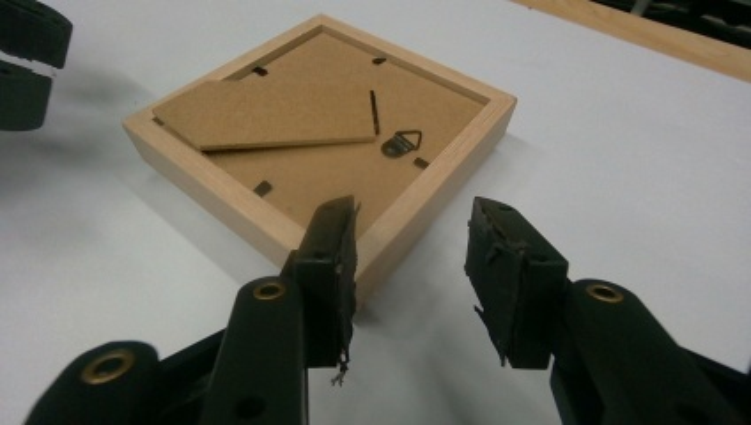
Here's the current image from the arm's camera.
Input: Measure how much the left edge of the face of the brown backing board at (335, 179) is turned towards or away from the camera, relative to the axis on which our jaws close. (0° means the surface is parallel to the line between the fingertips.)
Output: 2 degrees towards.
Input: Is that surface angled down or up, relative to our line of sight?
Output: Up.
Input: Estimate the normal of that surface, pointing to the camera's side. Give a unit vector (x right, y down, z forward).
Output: (0.04, -0.61, -0.79)
